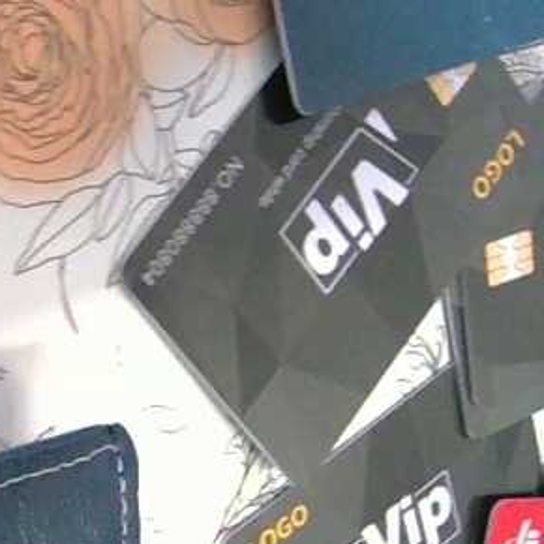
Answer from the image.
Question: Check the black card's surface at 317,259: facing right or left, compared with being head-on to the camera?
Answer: Right

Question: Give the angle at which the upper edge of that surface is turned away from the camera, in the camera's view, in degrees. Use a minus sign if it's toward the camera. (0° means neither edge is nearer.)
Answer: 8

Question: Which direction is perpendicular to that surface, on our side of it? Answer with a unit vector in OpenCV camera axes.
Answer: [0.77, -0.08, -0.64]

